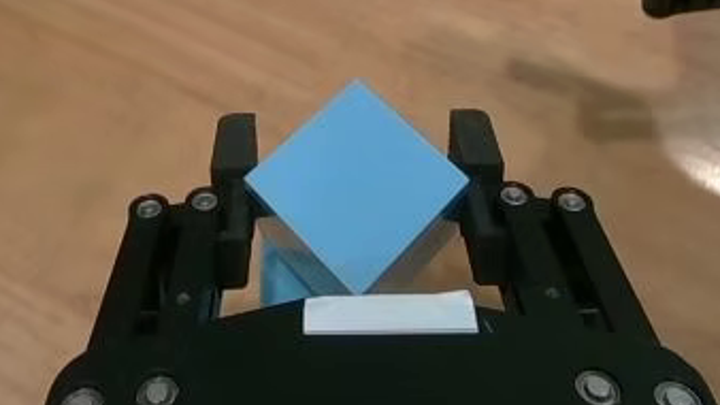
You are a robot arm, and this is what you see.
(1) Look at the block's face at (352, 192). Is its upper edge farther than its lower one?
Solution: Yes
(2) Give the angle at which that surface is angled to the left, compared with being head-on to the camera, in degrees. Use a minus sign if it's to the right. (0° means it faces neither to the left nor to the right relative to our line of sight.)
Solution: -2
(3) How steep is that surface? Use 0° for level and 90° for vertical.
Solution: 5 degrees
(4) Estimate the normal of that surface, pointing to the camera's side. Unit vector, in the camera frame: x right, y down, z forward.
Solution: x=0.04, y=-0.34, z=-0.94
